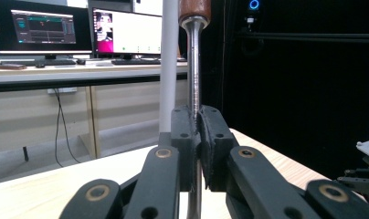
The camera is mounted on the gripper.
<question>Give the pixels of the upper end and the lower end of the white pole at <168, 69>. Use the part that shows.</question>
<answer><170, 0> and <165, 132></answer>
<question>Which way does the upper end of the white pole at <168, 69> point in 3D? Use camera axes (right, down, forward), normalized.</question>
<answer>(0.06, -0.96, -0.26)</answer>
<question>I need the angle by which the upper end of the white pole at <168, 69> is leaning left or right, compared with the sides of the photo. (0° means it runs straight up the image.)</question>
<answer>2 degrees right</answer>
